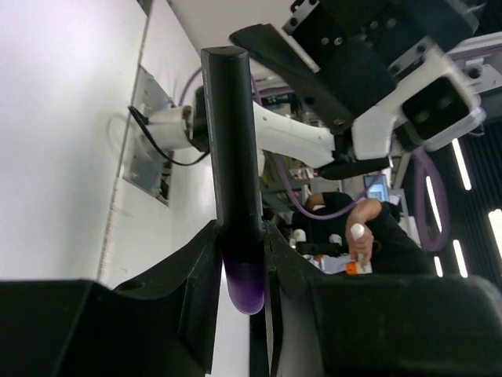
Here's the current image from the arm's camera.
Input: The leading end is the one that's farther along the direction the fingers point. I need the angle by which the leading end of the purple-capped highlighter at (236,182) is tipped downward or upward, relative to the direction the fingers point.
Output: 64 degrees up
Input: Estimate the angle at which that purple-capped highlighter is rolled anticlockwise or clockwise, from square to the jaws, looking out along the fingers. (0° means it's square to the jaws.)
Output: 4 degrees anticlockwise
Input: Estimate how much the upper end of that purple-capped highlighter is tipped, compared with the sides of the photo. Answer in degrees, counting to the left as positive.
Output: 5
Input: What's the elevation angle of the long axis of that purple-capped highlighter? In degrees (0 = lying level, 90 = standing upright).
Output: 8 degrees
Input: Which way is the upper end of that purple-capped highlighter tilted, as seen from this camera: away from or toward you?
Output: Toward
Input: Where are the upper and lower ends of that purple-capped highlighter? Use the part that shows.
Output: (223,46) and (248,314)
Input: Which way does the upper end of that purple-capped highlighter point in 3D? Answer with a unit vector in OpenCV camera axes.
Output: x=-0.07, y=-0.92, z=-0.40
